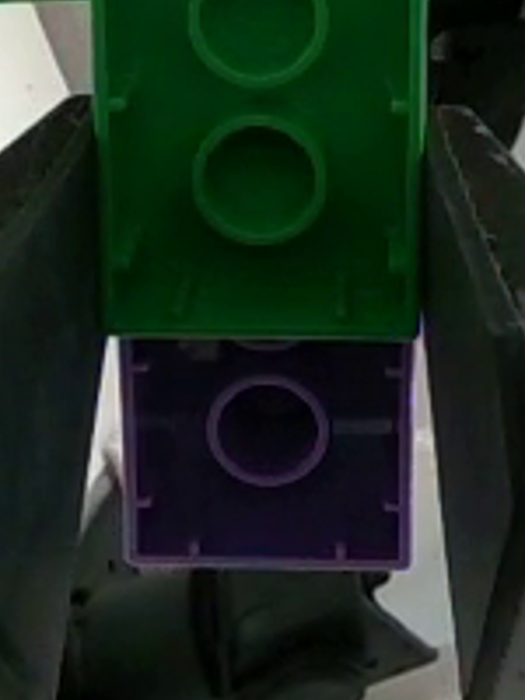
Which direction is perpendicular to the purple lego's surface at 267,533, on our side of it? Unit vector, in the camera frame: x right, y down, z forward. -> (-0.11, 0.32, -0.94)
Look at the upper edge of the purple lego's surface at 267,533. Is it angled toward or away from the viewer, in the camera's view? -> Toward the viewer
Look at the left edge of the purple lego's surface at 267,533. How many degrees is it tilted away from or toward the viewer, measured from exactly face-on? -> 7 degrees away from the viewer
